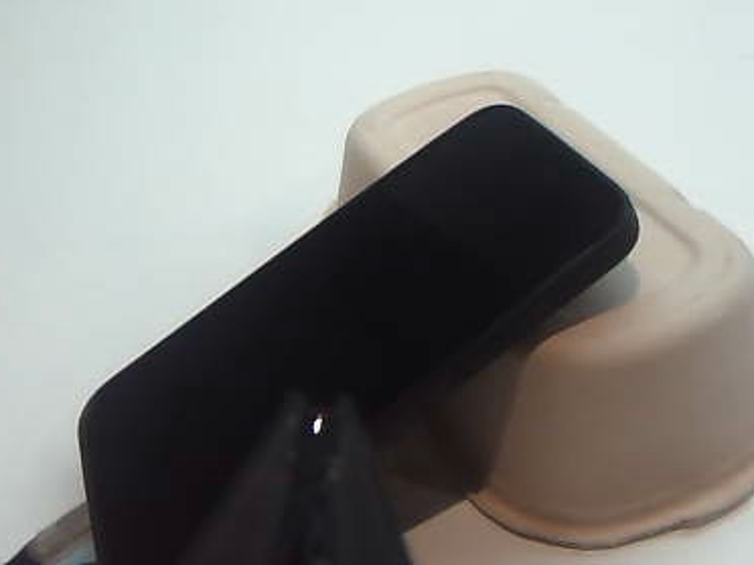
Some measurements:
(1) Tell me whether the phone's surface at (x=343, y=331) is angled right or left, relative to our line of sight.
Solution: Left
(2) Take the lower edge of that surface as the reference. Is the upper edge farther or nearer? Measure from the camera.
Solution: Farther
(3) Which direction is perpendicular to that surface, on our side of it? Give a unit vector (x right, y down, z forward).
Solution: [-0.40, -0.53, -0.75]
